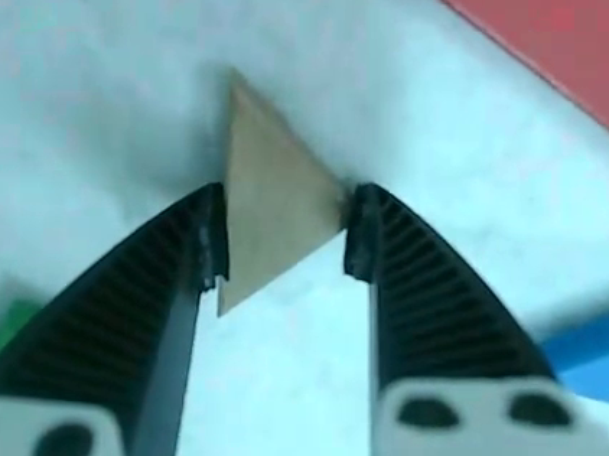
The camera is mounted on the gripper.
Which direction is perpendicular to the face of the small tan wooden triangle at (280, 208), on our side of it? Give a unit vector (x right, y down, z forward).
x=0.09, y=0.48, z=-0.87
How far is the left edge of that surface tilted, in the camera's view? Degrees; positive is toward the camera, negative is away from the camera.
4
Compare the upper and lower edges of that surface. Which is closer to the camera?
upper
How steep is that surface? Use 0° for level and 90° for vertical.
6 degrees
